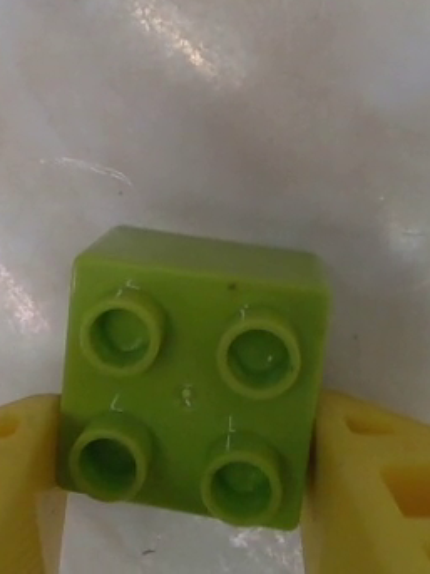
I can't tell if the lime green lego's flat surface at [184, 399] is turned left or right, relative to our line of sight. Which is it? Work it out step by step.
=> Normal (right, down, forward): [-0.10, 0.25, -0.96]
Result: Left.
